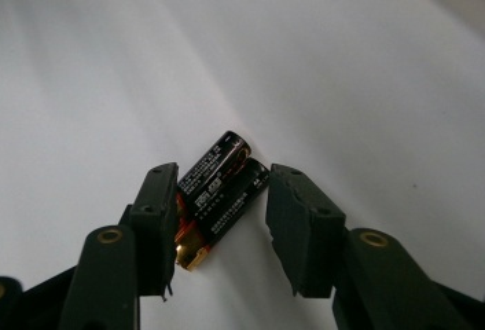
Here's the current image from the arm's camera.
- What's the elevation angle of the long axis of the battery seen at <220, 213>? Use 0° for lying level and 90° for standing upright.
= 3°
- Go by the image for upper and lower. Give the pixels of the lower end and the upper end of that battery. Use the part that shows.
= <176, 261> and <264, 166>
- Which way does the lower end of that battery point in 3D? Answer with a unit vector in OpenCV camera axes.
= x=-0.67, y=0.73, z=-0.15
